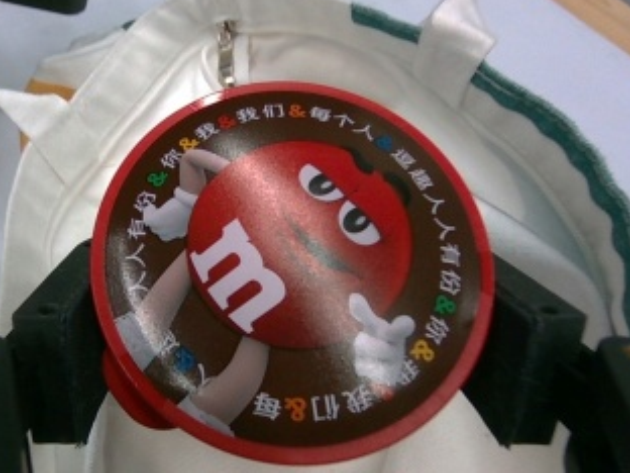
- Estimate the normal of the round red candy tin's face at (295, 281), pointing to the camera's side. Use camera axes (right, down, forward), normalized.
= (0.17, -0.33, -0.93)
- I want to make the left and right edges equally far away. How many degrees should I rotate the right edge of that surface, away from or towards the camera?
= Turn it 8 degrees towards the camera
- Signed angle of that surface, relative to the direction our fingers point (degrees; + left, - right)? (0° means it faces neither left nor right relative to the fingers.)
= 0
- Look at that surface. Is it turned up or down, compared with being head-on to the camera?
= Up
